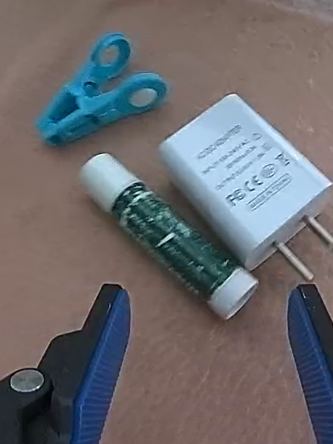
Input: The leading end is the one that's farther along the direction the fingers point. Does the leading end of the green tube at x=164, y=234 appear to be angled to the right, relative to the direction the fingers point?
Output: No.
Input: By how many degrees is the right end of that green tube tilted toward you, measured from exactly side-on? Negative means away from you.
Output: 22
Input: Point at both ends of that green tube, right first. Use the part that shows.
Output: x=244, y=305 and x=85, y=162
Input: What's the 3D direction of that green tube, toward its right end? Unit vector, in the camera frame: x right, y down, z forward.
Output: [0.70, 0.62, -0.36]
